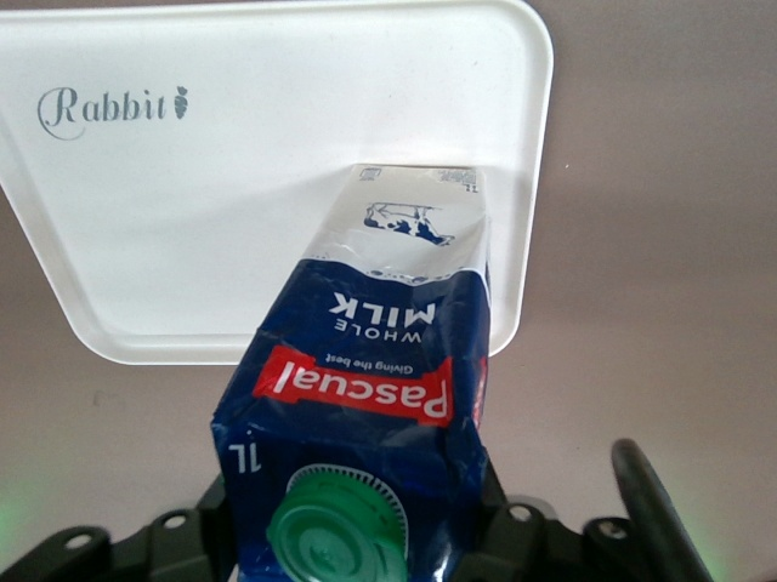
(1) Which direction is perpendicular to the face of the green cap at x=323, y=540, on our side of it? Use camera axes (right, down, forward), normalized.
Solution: [-0.22, 0.36, -0.91]
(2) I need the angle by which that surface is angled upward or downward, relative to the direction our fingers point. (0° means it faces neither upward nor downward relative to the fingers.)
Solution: 15 degrees down.
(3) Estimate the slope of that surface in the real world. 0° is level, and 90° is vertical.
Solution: 16 degrees.
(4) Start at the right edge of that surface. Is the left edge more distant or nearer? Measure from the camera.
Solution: More distant.
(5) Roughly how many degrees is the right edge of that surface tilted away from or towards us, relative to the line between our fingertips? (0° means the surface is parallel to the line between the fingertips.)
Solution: 13 degrees towards.
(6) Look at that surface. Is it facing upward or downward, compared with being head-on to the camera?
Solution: Down.
